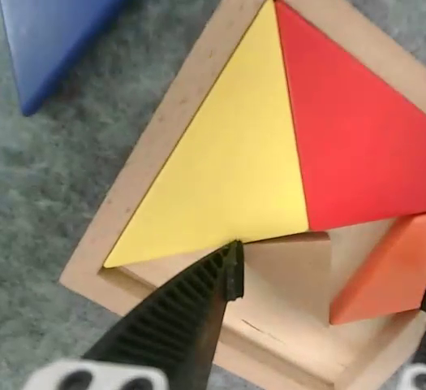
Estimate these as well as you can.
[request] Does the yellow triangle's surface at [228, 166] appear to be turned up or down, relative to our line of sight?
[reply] down
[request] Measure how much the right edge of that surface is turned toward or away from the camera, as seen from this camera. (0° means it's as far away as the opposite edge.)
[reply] 5 degrees toward
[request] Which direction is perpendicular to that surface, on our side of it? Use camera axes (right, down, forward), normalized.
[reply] [-0.12, 0.32, -0.94]
